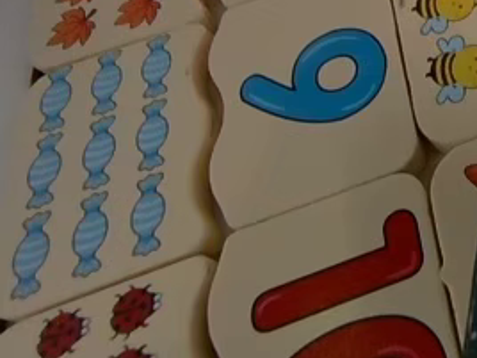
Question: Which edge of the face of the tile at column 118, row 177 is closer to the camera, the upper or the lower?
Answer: The lower edge.

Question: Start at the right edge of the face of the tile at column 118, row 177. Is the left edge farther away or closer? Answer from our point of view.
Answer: Farther away.

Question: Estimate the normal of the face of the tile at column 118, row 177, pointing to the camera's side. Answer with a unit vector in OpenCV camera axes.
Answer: (-0.47, -0.34, -0.81)

